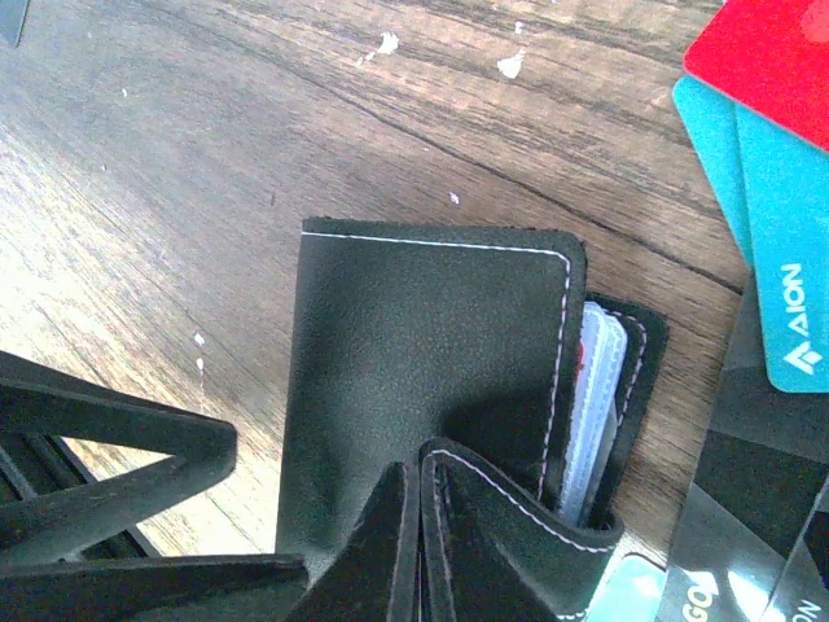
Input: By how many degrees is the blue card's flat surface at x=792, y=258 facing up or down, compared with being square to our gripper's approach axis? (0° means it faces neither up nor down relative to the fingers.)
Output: 21 degrees up
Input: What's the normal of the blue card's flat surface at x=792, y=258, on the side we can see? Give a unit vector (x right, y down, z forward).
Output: x=-0.54, y=0.06, z=-0.84
